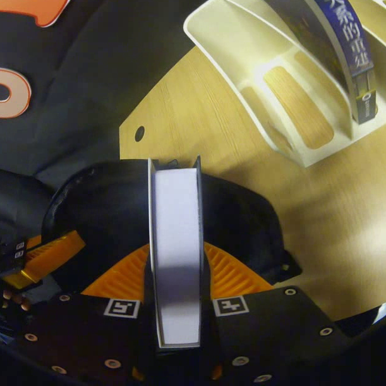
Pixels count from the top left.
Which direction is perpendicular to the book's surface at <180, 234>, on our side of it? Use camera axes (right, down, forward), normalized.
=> x=0.02, y=-0.19, z=-0.98
